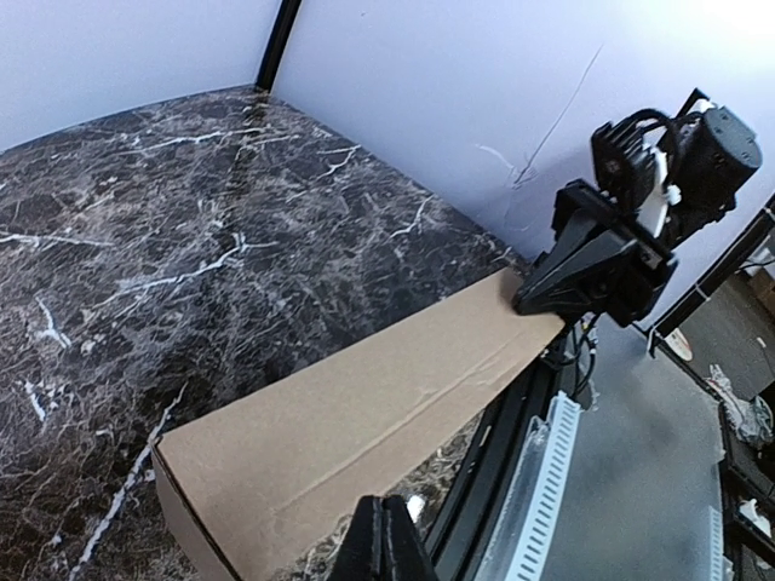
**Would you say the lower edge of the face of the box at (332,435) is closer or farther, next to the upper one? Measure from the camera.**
closer

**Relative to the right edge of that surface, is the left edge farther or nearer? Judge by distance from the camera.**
nearer

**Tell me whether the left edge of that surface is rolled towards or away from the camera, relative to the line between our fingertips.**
towards

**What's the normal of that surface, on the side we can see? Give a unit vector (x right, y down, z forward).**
[0.35, -0.70, -0.62]

